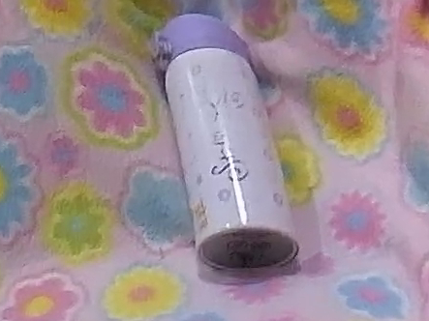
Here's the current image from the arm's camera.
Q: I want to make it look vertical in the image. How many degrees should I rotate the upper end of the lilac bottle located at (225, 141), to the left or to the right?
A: Turn it right by 15°.
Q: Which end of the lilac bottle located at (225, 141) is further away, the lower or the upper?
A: Upper.
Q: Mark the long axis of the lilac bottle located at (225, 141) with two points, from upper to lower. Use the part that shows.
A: (185, 13) and (256, 273)
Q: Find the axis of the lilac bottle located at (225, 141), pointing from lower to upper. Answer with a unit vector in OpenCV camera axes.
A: [-0.15, -0.81, 0.57]
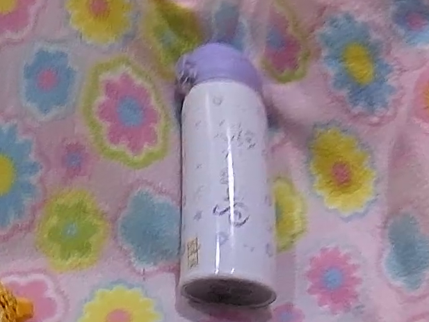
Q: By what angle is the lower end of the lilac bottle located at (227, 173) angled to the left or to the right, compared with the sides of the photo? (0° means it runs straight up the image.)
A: Right by 5°.
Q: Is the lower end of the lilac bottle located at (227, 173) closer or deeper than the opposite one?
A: Closer.
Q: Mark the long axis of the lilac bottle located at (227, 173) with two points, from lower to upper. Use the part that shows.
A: (232, 306) and (209, 43)
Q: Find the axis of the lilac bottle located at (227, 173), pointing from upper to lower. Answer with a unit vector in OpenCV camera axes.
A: [0.04, 0.84, -0.55]
